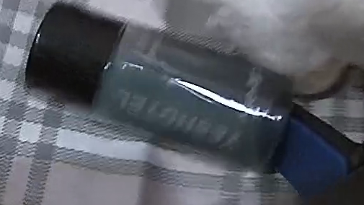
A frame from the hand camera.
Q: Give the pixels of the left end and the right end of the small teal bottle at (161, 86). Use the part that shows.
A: (34, 33) and (289, 135)
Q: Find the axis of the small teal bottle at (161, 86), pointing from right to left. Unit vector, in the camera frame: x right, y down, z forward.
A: x=-0.93, y=-0.37, z=-0.04
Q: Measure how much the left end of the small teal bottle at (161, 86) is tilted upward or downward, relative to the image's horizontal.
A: 22 deg upward
